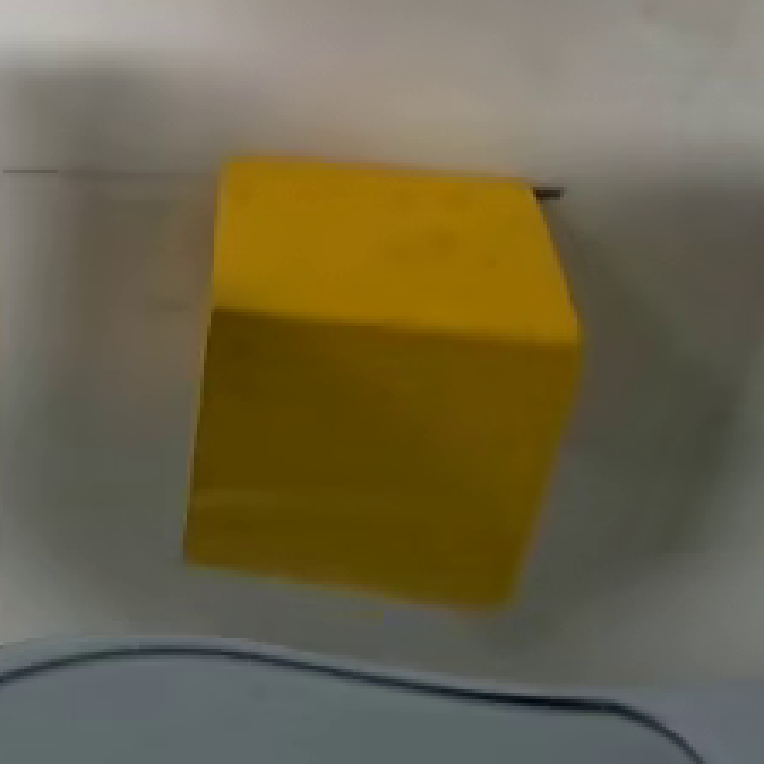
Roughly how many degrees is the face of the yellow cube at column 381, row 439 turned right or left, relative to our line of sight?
Right by 4 degrees.
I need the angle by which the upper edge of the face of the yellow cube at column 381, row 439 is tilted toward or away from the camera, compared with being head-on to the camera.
Toward the camera by 37 degrees.
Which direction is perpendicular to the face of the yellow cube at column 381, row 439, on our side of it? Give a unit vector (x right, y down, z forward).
x=0.06, y=0.56, z=-0.83
